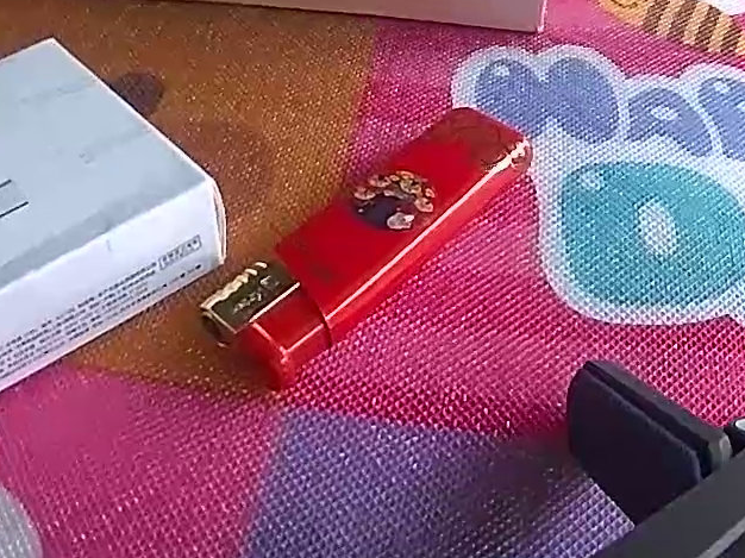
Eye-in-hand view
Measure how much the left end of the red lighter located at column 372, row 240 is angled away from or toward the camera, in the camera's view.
35 degrees toward
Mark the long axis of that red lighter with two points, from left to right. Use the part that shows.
column 233, row 359 and column 508, row 119
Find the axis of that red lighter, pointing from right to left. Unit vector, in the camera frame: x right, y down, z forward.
[-0.63, 0.57, -0.52]
